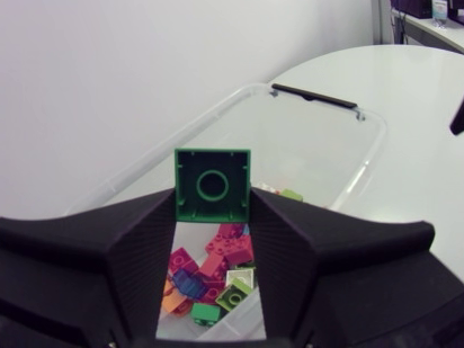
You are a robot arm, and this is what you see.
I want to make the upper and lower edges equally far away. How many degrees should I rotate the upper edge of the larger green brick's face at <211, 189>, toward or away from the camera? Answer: Turn it 9° away from the camera
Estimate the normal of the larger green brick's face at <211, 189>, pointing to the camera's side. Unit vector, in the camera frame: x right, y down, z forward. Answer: x=0.05, y=0.09, z=-0.99
